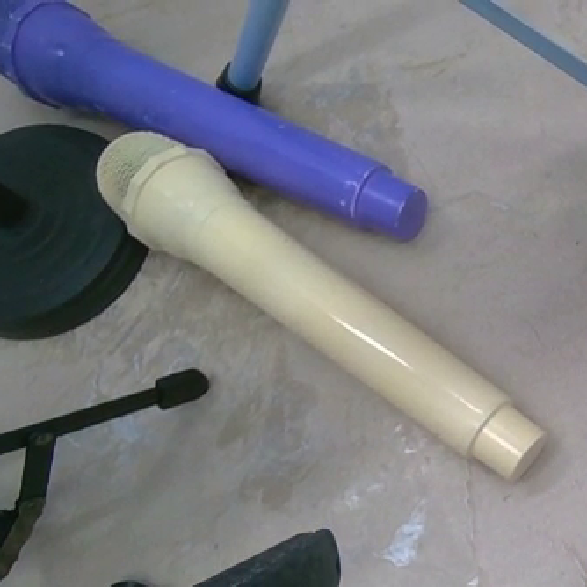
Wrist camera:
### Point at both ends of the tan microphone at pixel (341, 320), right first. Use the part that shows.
(534, 458) and (103, 151)

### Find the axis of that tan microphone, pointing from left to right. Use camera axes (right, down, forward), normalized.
x=0.69, y=0.51, z=-0.51

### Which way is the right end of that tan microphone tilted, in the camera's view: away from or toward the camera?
Toward.

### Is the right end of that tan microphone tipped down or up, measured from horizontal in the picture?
Down.

